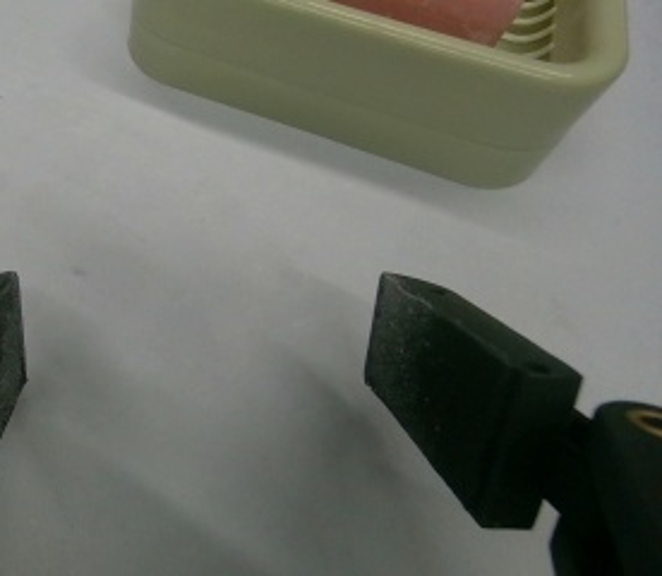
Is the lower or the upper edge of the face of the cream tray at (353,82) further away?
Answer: the lower edge
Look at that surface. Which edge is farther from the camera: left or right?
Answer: the left edge
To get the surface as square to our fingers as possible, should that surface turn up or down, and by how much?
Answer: turn it 38° up
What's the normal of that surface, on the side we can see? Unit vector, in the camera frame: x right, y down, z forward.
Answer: [-0.19, 0.76, -0.62]
